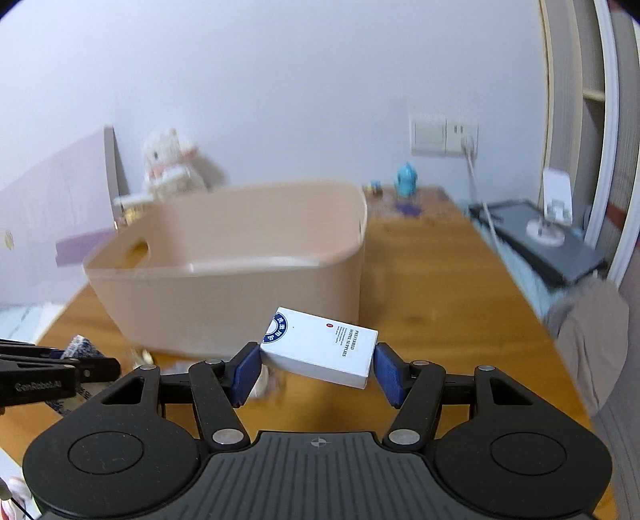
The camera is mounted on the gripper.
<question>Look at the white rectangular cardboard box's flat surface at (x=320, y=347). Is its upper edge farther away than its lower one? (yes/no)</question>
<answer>Yes</answer>
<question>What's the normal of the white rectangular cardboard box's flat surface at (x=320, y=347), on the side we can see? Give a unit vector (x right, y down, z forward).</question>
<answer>x=0.01, y=-0.74, z=-0.67</answer>
